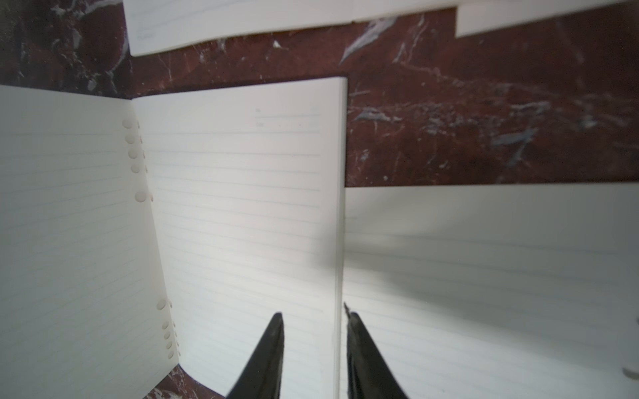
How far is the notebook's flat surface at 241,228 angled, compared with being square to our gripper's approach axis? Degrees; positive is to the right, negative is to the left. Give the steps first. Normal (right, down, forward): (-0.37, 0.23, -0.90)
Fingers: (-0.01, -0.46, 0.89)
Result: -23
